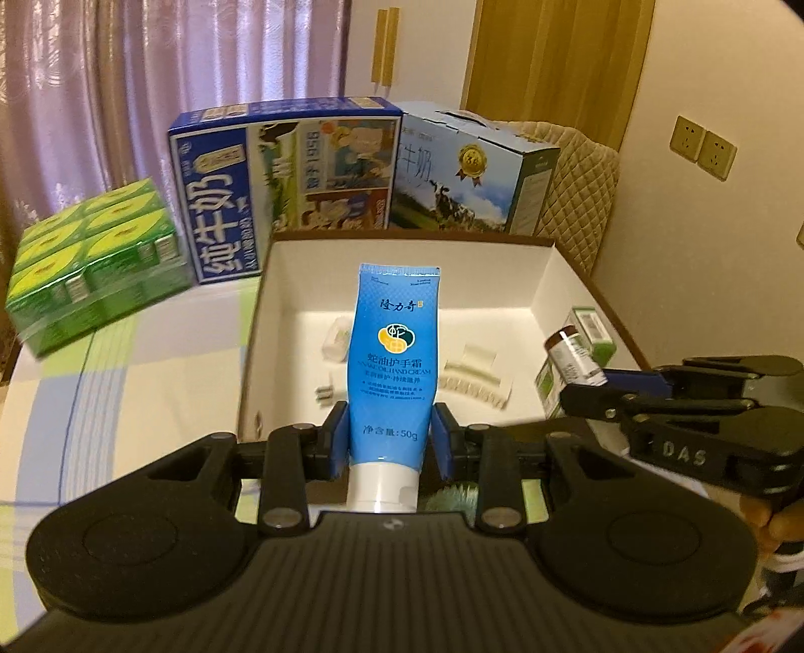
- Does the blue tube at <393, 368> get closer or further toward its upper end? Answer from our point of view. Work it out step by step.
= Ends: upper <404, 264>; lower <382, 471>
Axis, lower to upper (right, down, forward): [0.07, -0.75, 0.66]
Result: further
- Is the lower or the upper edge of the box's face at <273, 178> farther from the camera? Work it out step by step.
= Normal (right, down, forward): [0.35, 0.69, -0.63]
Result: lower
